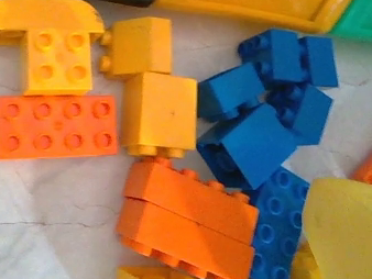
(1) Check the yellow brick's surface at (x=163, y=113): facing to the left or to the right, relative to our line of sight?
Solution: To the right.
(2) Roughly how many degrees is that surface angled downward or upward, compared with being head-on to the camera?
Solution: 7° upward.
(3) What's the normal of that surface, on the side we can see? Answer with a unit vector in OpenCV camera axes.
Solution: [0.47, -0.06, -0.88]
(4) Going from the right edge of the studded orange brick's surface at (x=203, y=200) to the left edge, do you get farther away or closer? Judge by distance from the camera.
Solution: Closer.
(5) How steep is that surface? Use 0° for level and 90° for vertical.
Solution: 1°.
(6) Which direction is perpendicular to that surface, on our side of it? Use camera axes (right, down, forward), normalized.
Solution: [0.47, -0.07, -0.88]
